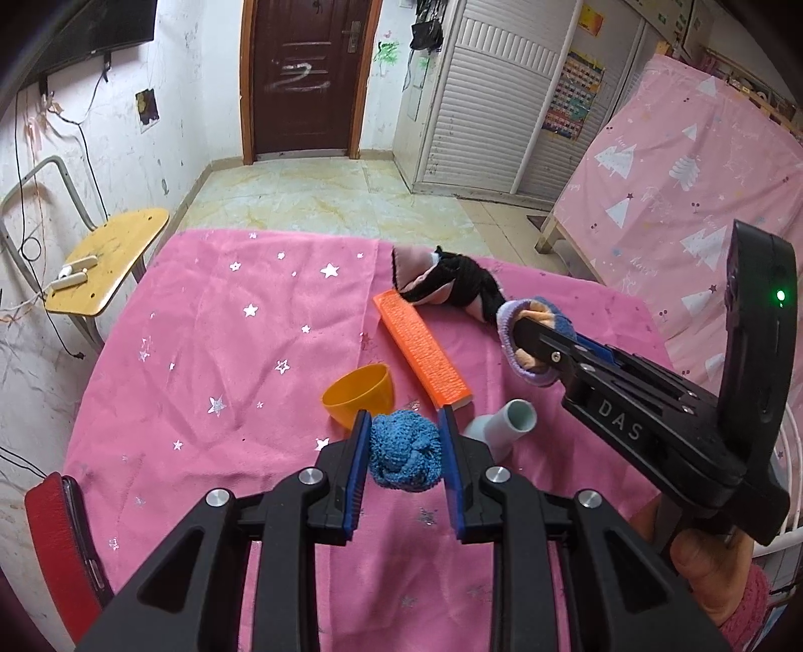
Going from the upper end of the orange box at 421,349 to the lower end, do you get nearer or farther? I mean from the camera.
Nearer.
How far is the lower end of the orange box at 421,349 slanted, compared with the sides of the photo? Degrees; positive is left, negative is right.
-32
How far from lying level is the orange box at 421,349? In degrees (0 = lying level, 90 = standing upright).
0 degrees.
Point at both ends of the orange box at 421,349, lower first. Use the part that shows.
459,409 and 383,290
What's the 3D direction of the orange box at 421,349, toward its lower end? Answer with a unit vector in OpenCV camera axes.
[0.47, 0.75, -0.47]
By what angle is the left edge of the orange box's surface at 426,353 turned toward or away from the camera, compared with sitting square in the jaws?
Toward by 9 degrees.
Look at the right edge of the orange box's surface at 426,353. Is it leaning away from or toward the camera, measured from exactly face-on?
Away.
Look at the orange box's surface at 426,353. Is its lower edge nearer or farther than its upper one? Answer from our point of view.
Nearer.
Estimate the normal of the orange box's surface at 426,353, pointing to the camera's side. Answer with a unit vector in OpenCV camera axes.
[0.17, -0.60, -0.78]
